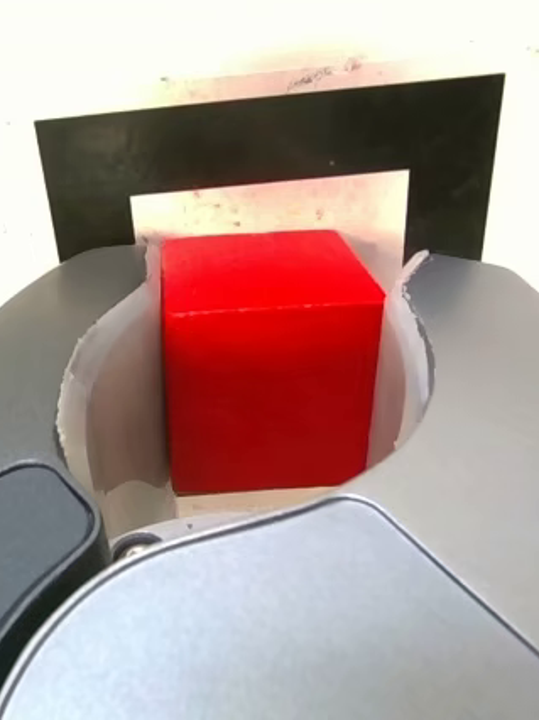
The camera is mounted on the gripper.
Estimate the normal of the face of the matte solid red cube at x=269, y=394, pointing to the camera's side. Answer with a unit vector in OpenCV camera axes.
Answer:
[0.14, 0.45, -0.88]
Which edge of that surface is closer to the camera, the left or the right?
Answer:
Left.
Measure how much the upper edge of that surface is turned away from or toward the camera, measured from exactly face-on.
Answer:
30 degrees toward.
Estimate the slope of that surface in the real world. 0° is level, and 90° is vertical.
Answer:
5 degrees.
